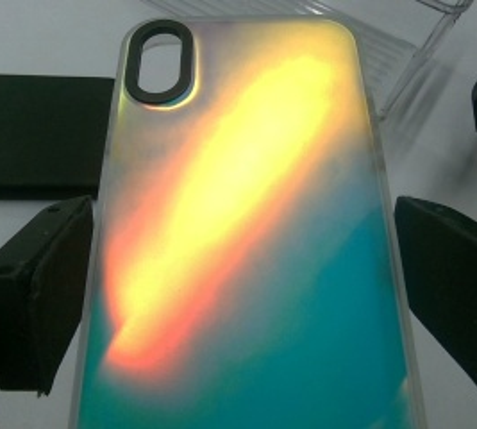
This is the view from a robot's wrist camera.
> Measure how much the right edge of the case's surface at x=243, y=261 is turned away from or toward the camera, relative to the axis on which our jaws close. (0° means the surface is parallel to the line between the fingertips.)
1° toward
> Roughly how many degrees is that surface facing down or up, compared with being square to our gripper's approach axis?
39° up
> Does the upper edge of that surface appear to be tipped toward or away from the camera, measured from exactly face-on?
away
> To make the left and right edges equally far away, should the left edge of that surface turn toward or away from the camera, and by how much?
turn it 5° away from the camera
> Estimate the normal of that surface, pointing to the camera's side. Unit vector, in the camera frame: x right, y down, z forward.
x=0.06, y=-0.34, z=-0.94
